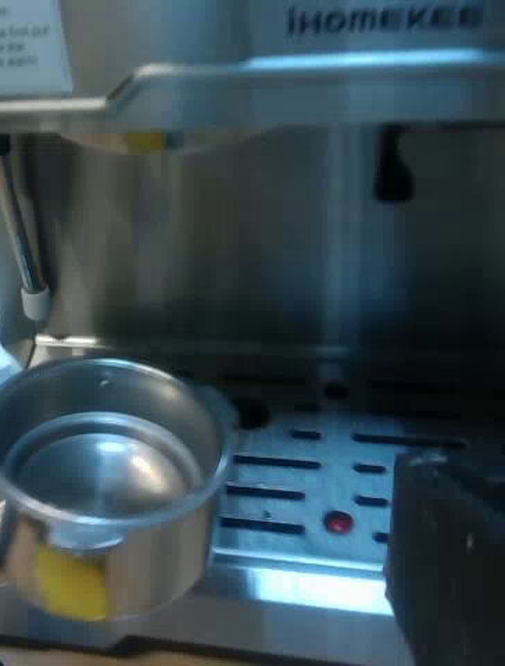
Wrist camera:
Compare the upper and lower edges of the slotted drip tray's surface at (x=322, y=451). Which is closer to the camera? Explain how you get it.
Normal (right, down, forward): (0.00, -0.75, -0.66)
Result: Lower
